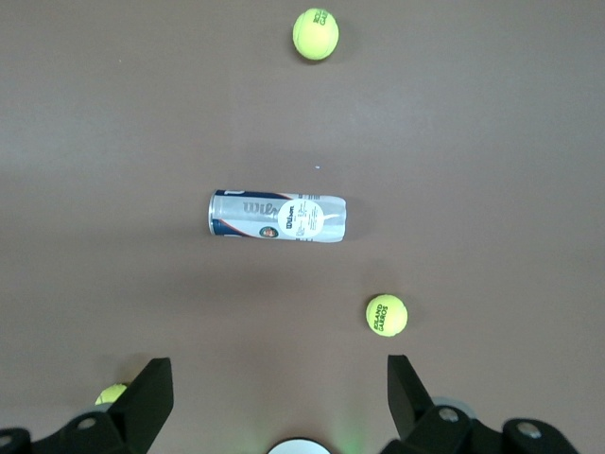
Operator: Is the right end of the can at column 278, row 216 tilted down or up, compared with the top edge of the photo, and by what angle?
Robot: Down by 3 degrees
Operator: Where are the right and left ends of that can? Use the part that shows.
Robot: column 346, row 220 and column 208, row 212
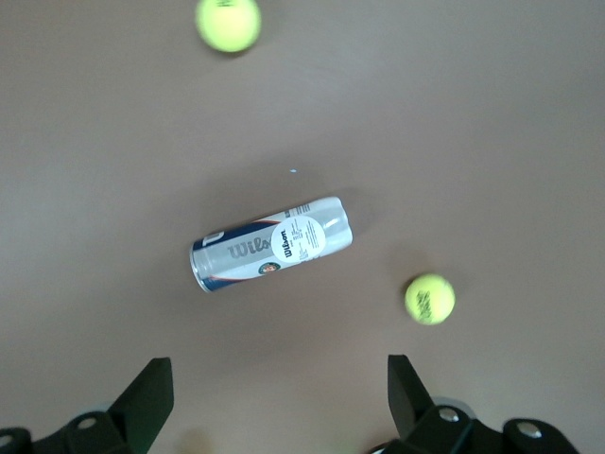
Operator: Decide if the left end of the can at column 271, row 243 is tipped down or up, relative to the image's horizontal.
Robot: Down
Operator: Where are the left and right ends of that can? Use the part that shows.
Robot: column 193, row 271 and column 346, row 216
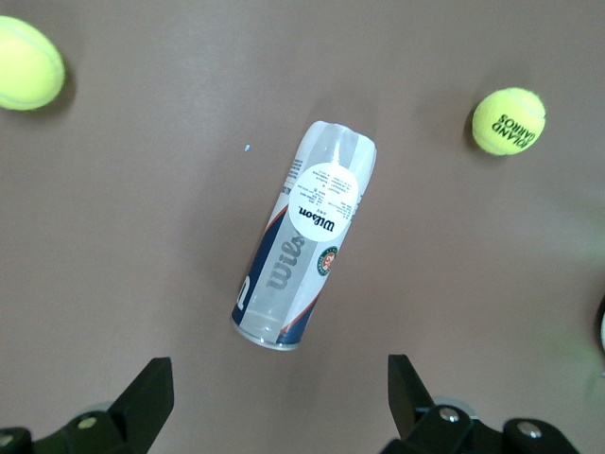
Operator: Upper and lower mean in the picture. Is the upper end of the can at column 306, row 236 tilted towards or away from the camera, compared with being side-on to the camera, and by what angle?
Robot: Towards by 6 degrees
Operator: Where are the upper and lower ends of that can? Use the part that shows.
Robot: column 351, row 129 and column 259, row 344
